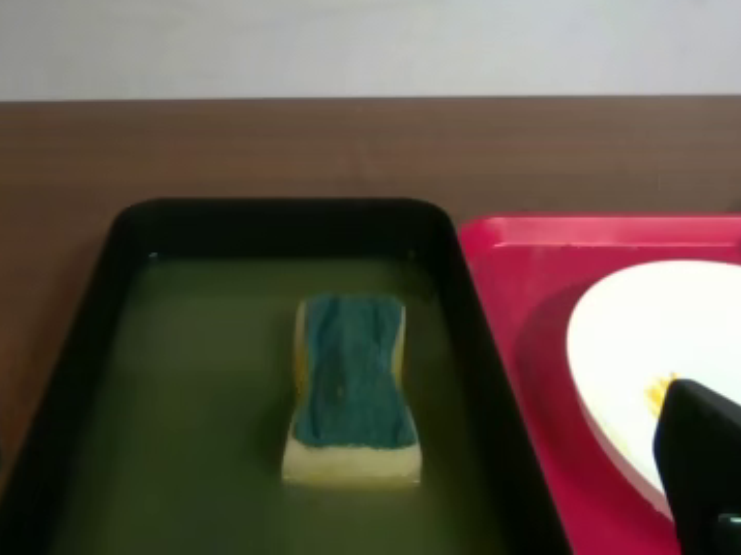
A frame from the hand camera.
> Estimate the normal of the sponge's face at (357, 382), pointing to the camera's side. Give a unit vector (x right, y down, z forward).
[0.09, -0.75, -0.66]
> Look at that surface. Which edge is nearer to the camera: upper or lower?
the lower edge
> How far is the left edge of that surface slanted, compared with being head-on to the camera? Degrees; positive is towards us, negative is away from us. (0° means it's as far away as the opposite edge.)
6
